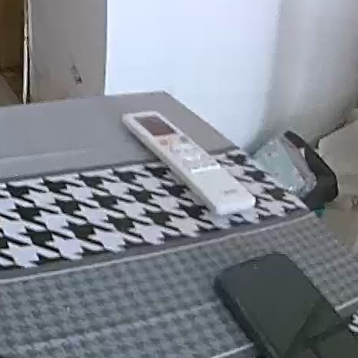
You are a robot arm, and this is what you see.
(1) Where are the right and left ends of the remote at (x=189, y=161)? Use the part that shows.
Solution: (x=245, y=217) and (x=129, y=108)
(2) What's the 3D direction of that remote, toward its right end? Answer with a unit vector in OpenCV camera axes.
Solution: [0.53, 0.51, -0.68]
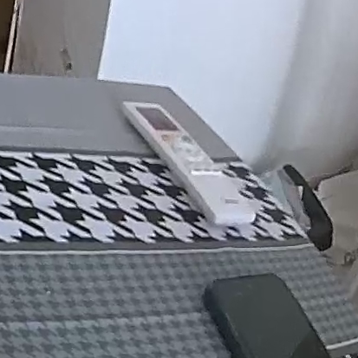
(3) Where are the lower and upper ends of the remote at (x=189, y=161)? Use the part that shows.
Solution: (x=244, y=231) and (x=130, y=95)
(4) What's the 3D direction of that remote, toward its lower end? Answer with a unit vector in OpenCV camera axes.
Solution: [0.48, 0.56, -0.68]
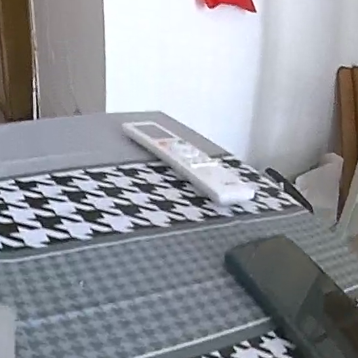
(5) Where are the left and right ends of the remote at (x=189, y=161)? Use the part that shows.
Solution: (x=125, y=121) and (x=249, y=206)
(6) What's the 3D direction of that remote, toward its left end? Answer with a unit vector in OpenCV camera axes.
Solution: [-0.59, -0.43, 0.69]
